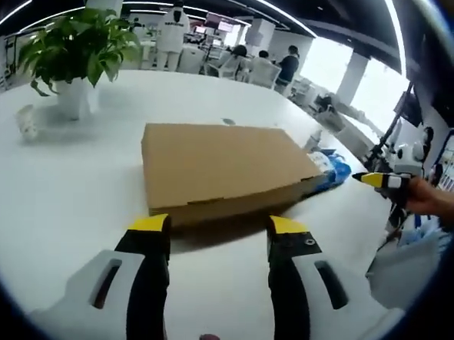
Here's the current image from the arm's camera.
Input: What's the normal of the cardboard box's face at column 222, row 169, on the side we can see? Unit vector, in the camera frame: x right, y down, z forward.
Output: [0.26, -0.68, -0.69]
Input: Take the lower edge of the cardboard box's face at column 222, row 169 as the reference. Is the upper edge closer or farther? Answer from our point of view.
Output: Farther
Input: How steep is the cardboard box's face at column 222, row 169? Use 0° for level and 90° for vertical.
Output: 2 degrees
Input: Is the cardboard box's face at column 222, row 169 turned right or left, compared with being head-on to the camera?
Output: Right
